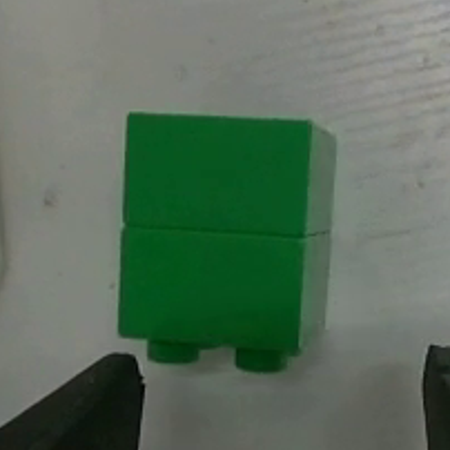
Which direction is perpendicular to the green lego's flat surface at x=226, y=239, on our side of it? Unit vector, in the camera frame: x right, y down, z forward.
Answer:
x=-0.22, y=0.02, z=-0.98
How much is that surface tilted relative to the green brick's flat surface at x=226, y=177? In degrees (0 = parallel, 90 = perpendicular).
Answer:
0 degrees.
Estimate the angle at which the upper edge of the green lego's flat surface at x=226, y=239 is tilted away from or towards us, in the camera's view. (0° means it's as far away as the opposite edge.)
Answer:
2 degrees towards.
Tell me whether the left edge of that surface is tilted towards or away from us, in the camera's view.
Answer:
Away.
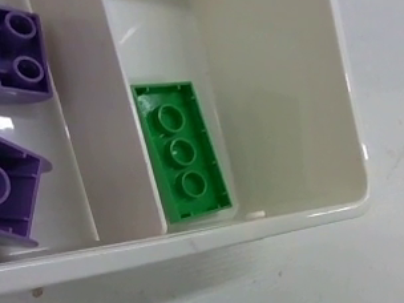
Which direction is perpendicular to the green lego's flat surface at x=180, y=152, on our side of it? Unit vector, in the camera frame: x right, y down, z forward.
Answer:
x=0.51, y=-0.20, z=-0.83
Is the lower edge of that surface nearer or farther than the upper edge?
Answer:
Nearer.
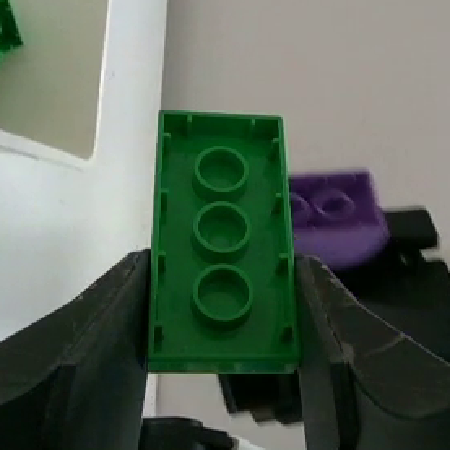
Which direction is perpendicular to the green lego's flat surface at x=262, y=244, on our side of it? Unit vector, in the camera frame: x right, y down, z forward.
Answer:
x=0.10, y=-0.51, z=-0.86
